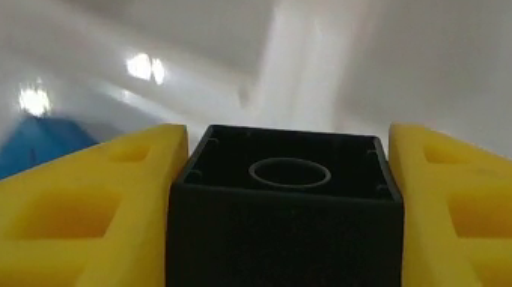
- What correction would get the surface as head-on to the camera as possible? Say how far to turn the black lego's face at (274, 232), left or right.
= Turn it 6 deg right.
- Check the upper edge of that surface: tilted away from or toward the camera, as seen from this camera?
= Toward.
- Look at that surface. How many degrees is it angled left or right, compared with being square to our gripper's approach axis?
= 5 deg left.
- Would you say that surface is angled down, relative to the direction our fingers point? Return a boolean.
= False
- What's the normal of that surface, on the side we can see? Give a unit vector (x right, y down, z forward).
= (-0.12, 0.36, -0.93)
